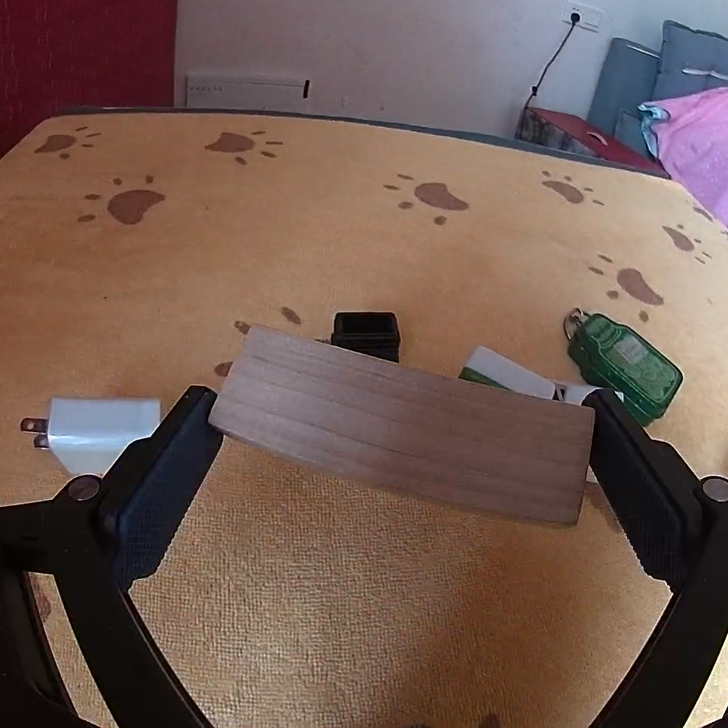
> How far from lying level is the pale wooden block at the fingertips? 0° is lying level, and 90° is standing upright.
6 deg.
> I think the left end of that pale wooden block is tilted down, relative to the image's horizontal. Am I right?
Nope.
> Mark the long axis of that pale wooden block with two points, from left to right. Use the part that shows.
(225, 370) and (589, 473)
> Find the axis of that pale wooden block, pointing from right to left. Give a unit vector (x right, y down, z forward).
x=-0.94, y=-0.28, z=0.19
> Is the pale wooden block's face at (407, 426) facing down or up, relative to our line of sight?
Up.
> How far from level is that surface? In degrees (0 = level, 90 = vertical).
21 deg.
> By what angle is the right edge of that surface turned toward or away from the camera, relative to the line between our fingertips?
Toward by 1 deg.
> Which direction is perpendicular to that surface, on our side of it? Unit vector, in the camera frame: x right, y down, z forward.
x=-0.07, y=-0.39, z=-0.92
